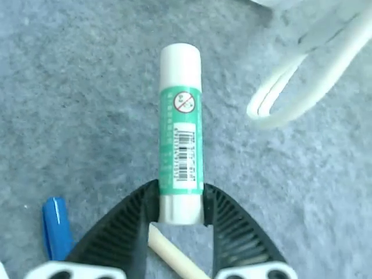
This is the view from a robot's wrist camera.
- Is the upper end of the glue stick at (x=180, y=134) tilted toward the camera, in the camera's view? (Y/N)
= N
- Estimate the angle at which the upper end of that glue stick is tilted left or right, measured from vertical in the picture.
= 2 deg left
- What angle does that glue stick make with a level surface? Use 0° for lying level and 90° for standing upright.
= 5 deg
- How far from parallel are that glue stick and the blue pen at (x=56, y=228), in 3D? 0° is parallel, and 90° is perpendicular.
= 13 deg
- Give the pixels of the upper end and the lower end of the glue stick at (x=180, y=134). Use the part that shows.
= (x=178, y=43) and (x=183, y=224)
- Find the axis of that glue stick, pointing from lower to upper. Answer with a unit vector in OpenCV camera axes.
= [-0.03, -0.99, 0.14]
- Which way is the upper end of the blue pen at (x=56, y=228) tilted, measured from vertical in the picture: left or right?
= Left
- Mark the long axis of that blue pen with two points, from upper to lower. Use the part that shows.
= (x=51, y=197) and (x=61, y=260)
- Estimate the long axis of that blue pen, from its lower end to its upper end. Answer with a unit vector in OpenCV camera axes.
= [-0.25, -0.95, 0.20]
